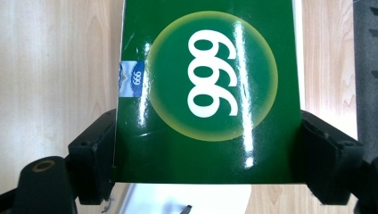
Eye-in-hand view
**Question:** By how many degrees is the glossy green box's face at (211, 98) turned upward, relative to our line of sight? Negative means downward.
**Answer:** 9

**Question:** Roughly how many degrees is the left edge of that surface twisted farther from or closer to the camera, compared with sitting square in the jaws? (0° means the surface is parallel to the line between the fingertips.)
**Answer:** 1 deg farther from the camera

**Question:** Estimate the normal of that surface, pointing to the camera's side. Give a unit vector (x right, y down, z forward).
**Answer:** x=0.00, y=-0.11, z=-0.99

